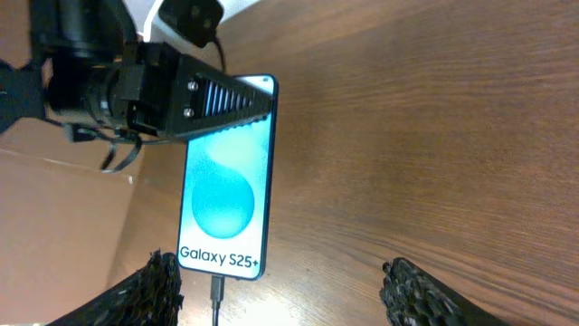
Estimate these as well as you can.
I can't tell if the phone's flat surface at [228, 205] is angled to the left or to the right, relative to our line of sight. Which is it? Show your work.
Normal (right, down, forward): (-0.26, -0.08, -0.96)
Result: To the left
